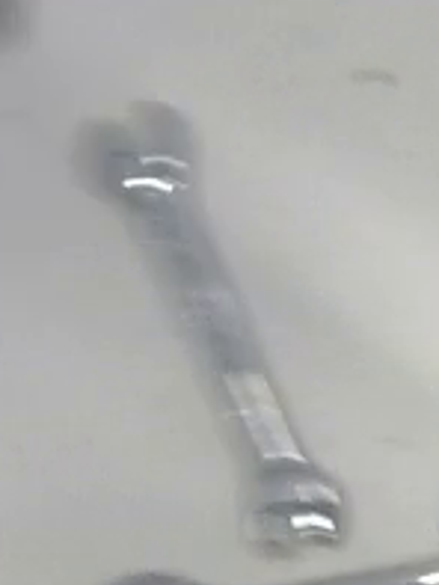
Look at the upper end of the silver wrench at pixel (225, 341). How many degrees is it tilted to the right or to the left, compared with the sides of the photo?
23° left
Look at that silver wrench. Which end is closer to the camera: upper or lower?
lower
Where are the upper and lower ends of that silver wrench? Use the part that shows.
(124, 107) and (316, 549)
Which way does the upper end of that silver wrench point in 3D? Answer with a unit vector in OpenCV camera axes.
x=-0.31, y=-0.81, z=0.49
